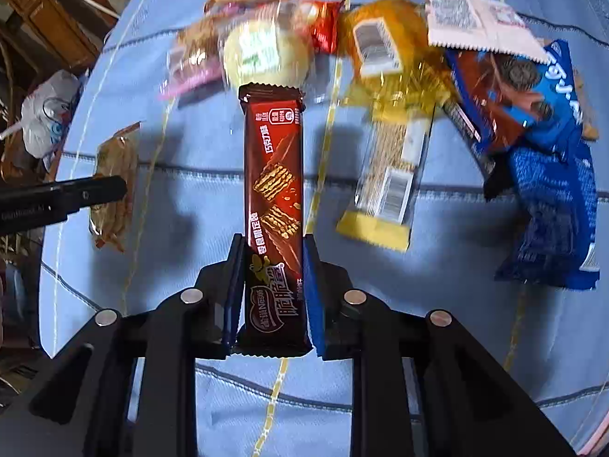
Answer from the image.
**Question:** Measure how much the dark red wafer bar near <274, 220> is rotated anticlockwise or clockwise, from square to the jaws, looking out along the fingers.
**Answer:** 1° anticlockwise.

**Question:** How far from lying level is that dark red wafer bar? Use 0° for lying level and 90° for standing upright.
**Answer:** 1°.

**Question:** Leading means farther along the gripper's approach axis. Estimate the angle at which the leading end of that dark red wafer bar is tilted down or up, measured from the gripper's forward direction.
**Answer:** 61° up.

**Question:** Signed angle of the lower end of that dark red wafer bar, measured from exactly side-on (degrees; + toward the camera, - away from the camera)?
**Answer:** 5

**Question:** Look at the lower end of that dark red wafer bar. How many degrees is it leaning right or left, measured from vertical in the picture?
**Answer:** 1° right.

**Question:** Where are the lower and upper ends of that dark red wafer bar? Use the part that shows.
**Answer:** <276, 356> and <273, 83>

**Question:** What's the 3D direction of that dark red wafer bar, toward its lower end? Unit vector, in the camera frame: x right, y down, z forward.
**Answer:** (0.02, 1.00, -0.04)

